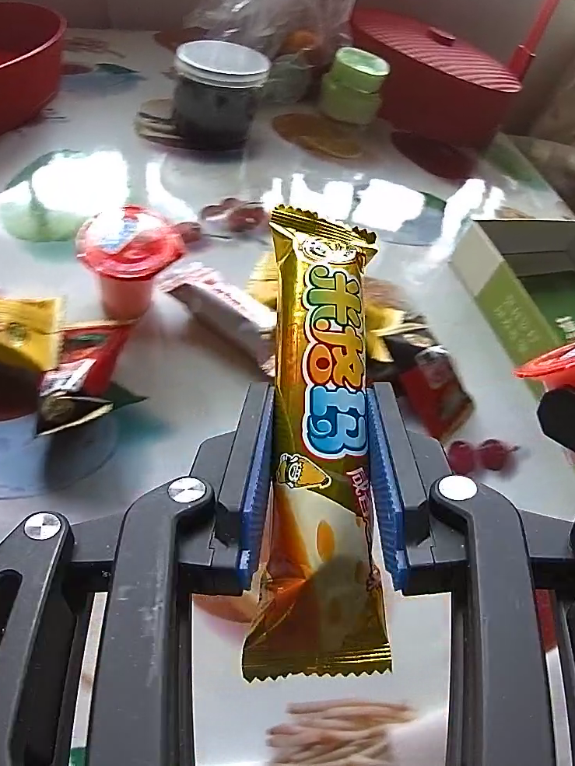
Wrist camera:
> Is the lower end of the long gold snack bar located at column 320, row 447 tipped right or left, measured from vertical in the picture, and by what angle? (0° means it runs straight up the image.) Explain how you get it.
Ends: lower column 320, row 683; upper column 320, row 207
Result: 0 degrees
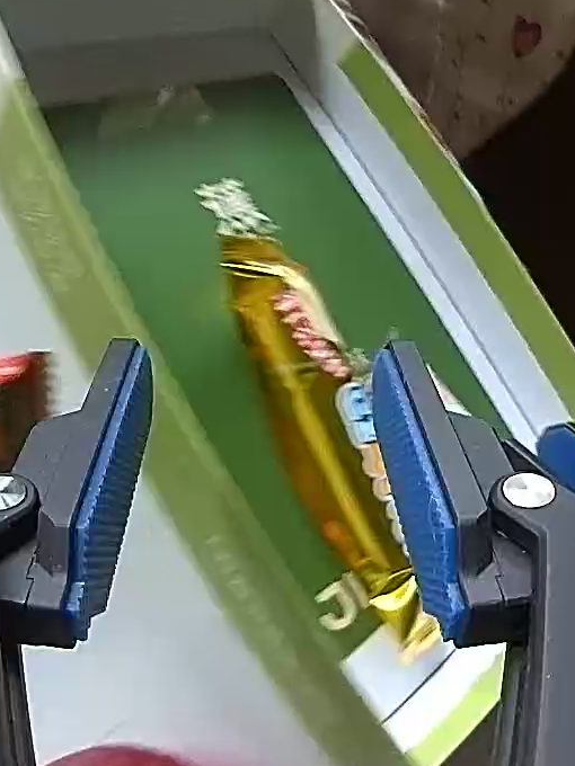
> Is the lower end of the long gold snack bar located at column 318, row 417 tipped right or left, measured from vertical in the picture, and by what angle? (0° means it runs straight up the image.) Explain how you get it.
Ends: lower column 414, row 652; upper column 223, row 178
Result: right by 22 degrees
